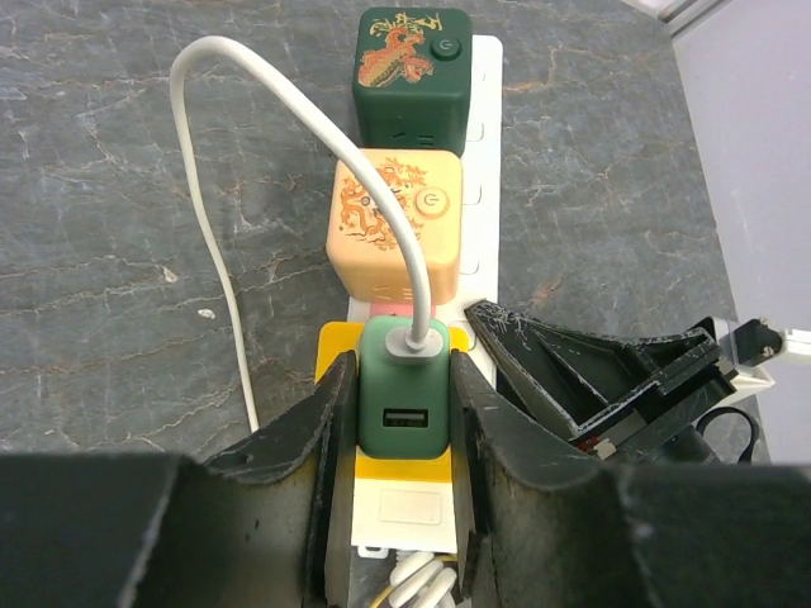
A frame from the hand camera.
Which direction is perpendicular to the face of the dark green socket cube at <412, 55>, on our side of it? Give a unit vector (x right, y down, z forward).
x=0.00, y=-0.24, z=-0.97

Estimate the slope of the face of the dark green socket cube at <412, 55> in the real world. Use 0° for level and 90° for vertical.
29 degrees.

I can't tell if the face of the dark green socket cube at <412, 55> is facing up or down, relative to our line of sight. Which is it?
Up.

